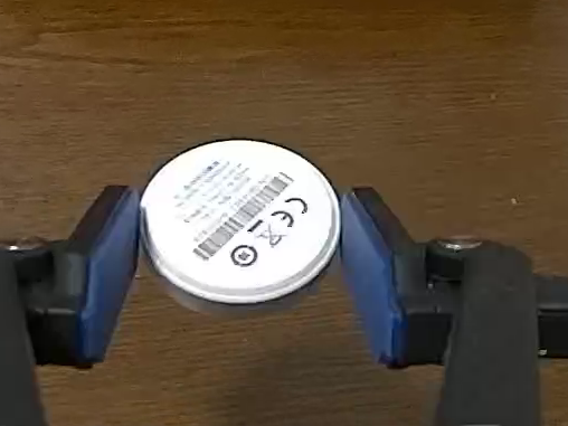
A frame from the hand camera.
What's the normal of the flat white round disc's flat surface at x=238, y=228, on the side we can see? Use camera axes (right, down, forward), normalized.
x=0.10, y=-0.58, z=-0.81
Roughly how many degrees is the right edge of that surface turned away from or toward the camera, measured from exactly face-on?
4° away
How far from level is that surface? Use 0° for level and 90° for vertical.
10°
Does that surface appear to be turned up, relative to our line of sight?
yep
